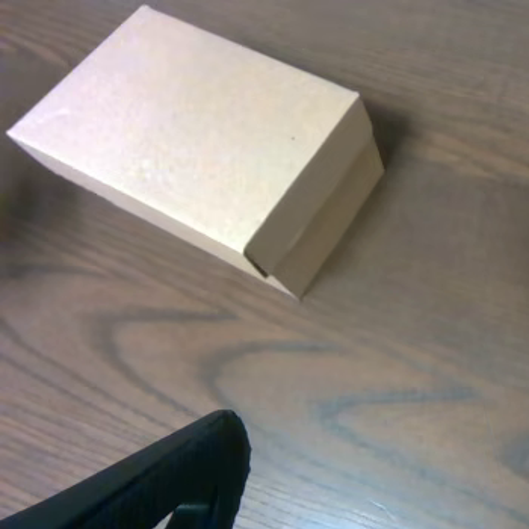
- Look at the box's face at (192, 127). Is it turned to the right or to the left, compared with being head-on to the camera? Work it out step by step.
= Normal (right, down, forward): [-0.38, -0.39, -0.84]
Result: Left.
